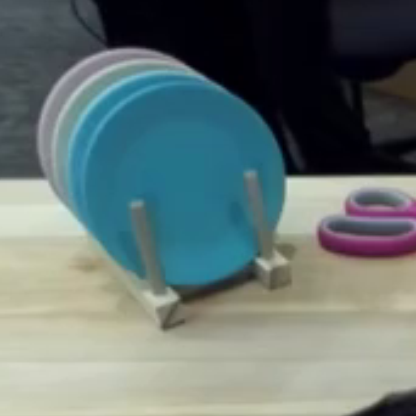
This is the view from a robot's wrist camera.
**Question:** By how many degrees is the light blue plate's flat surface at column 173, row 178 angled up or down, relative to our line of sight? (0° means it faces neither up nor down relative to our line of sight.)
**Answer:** Down by 10 degrees

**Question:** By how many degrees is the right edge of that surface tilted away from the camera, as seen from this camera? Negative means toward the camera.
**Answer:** 20

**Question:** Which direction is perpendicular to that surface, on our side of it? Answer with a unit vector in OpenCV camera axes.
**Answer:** x=0.36, y=0.19, z=-0.91

